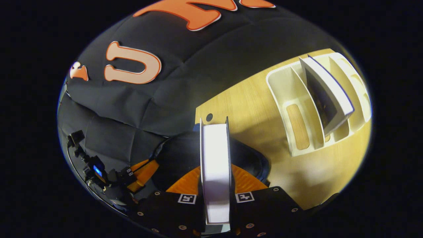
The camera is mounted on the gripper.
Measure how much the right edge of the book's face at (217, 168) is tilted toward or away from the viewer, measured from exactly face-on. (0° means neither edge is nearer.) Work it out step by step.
Normal (right, down, forward): (-0.09, -0.45, -0.89)
Result: 2 degrees toward the viewer
